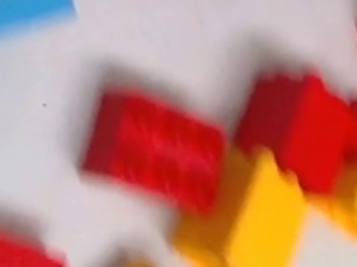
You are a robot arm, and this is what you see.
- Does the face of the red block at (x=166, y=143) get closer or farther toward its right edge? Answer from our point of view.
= Farther
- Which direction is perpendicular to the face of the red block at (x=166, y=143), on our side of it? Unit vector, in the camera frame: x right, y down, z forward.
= [0.63, 0.09, -0.77]
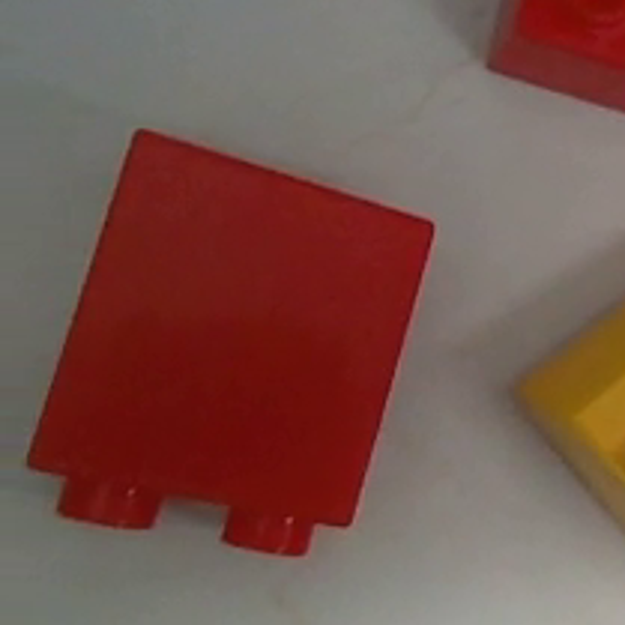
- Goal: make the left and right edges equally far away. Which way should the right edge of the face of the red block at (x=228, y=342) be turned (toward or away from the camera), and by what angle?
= 0 deg
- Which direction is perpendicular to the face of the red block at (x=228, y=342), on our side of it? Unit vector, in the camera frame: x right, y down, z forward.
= [0.05, -0.08, -1.00]
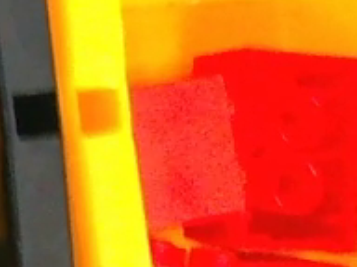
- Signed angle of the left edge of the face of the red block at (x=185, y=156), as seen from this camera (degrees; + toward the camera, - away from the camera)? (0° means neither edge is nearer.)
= 36
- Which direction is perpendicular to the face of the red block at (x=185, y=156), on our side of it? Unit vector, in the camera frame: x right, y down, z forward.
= [0.59, -0.04, -0.81]
